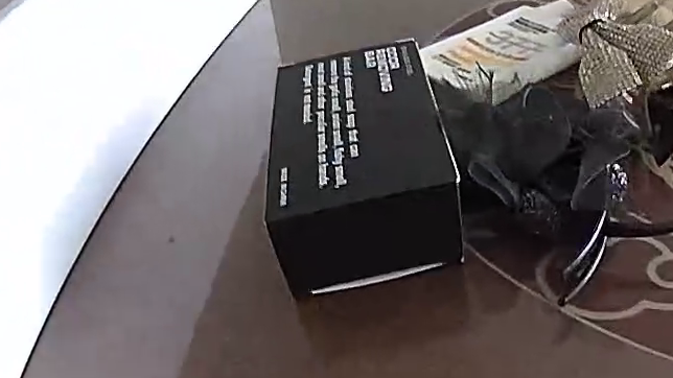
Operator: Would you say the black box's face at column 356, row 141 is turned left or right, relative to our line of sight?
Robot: left
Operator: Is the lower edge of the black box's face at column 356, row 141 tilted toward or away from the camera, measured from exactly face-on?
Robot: toward the camera
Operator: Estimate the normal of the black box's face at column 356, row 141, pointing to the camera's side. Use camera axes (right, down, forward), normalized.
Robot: x=-0.21, y=-0.78, z=-0.60
